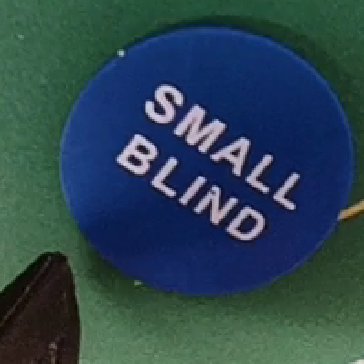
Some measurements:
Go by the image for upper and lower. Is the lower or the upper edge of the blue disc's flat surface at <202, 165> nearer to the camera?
The upper edge
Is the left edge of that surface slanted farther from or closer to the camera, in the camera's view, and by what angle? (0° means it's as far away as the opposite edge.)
Closer to the camera by 2 degrees
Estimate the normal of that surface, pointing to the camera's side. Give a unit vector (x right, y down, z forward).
x=0.01, y=0.43, z=-0.90
